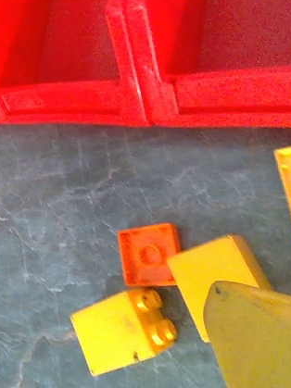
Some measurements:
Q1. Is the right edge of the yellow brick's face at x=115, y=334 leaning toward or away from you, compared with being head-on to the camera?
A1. toward

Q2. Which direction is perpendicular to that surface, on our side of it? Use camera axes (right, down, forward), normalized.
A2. x=-0.36, y=-0.13, z=-0.92

